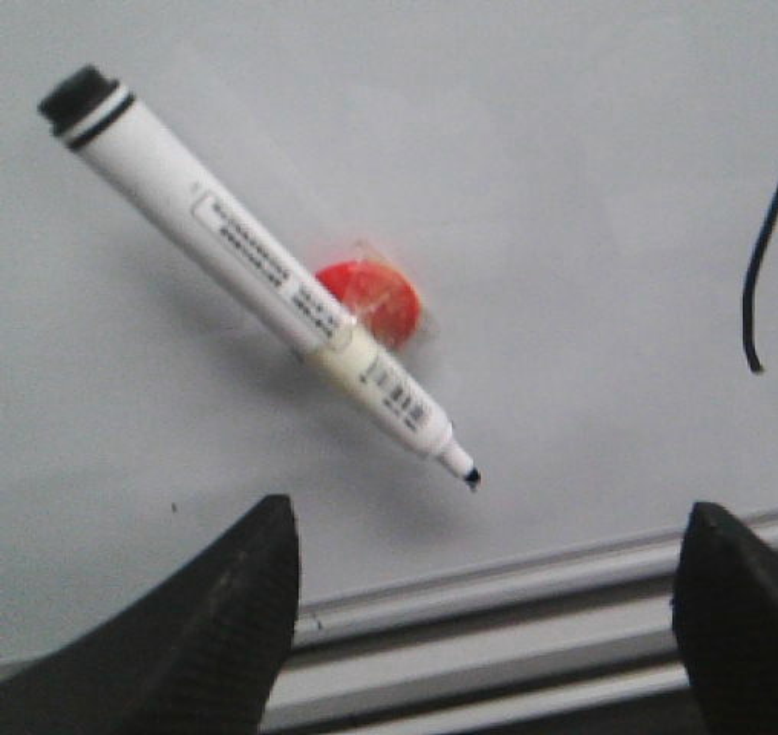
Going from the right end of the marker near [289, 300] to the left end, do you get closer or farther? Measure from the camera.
closer
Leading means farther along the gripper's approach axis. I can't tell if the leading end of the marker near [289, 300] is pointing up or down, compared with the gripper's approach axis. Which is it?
down
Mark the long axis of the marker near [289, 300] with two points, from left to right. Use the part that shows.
[59, 85] and [481, 480]
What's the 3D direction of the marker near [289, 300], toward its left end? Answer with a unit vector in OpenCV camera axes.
[-0.60, -0.59, -0.53]
